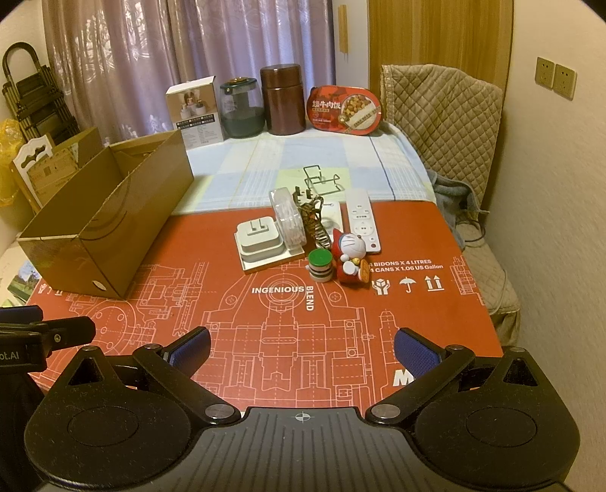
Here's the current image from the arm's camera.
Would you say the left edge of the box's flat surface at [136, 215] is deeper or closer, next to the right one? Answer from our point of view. Closer.
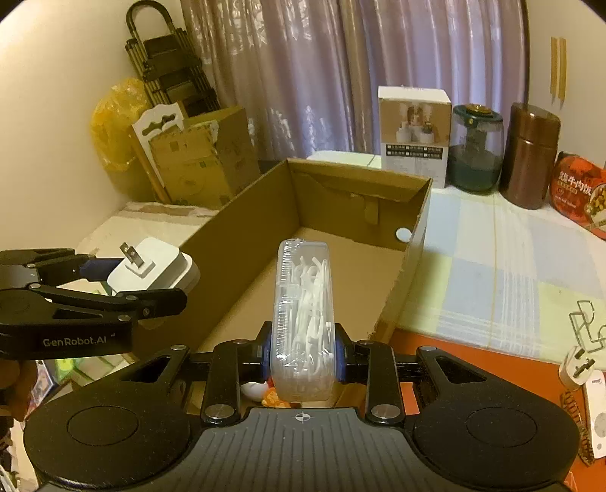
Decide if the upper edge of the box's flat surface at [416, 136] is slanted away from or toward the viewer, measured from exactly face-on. Toward.
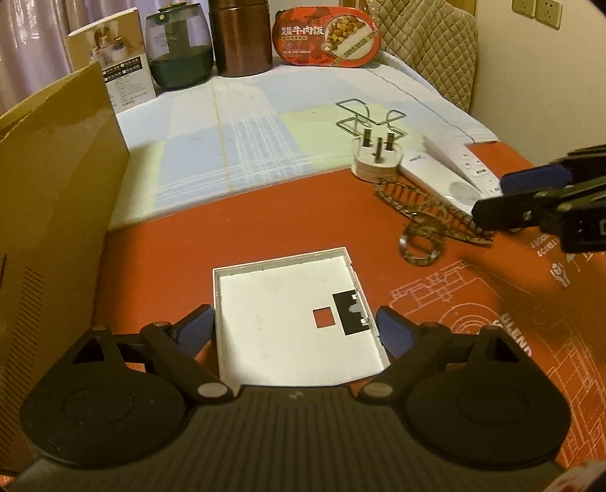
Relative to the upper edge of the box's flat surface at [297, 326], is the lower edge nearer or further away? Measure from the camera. Nearer.
